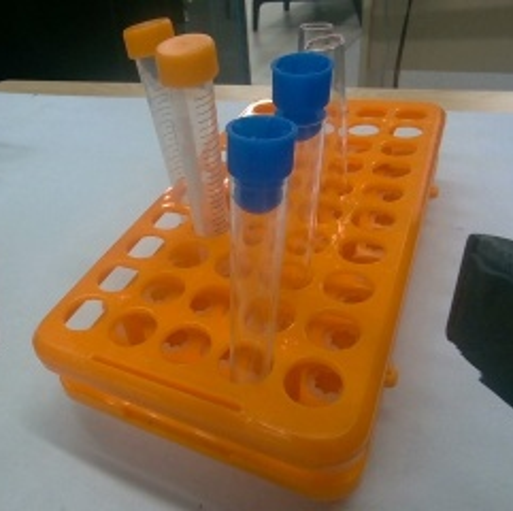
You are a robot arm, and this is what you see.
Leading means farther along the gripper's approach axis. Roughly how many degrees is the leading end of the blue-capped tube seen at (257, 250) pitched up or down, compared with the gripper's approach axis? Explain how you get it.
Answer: Ends: lower (252, 383); upper (262, 116)
Axis, upper to lower (right, down, forward): (-0.03, 0.77, 0.63)
Fingers: (-0.15, -0.31, 0.94)
Result: Down by 69°.
